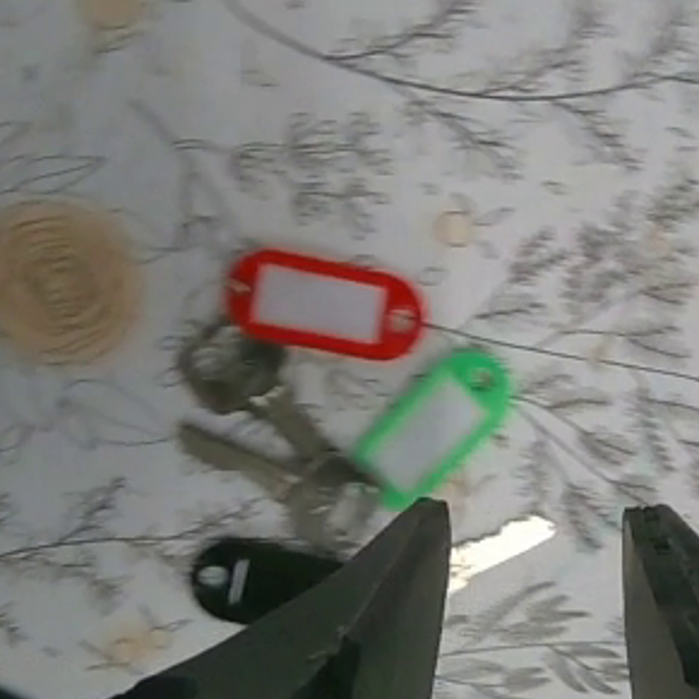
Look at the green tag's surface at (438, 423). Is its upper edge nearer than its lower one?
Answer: yes
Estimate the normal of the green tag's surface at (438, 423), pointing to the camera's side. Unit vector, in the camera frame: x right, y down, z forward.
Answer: (-0.01, 0.13, -0.99)
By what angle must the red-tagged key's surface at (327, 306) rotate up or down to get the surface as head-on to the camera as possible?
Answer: 0°
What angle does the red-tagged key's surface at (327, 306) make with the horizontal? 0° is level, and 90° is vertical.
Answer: 3°
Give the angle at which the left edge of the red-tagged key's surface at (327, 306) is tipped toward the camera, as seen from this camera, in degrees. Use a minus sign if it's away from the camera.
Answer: 2
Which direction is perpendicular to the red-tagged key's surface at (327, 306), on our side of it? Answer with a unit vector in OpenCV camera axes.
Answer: (0.05, 0.05, -1.00)
